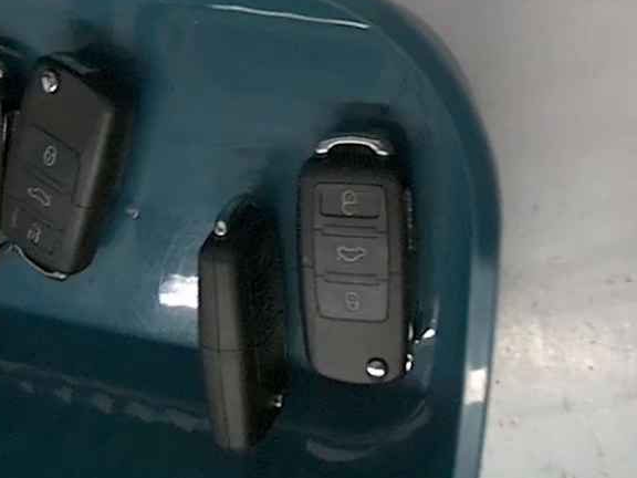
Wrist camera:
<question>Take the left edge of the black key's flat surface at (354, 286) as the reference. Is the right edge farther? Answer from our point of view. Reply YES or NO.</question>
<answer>NO</answer>
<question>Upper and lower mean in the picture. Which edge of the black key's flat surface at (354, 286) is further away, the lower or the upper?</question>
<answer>Lower.</answer>
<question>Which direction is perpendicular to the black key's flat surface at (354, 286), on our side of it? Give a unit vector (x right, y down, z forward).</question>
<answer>x=-0.27, y=0.33, z=-0.91</answer>
